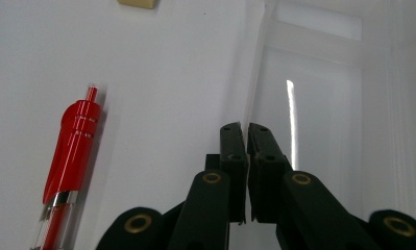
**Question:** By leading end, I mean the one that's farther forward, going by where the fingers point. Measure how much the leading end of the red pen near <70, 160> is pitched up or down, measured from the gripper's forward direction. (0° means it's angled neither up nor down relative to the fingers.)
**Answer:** Up by 55 deg.

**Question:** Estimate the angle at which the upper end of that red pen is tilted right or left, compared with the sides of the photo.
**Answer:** Right by 14 deg.

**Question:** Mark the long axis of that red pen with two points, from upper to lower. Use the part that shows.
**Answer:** <89, 85> and <48, 249>

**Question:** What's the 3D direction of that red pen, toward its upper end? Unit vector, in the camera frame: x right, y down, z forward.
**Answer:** x=0.08, y=-0.96, z=0.28

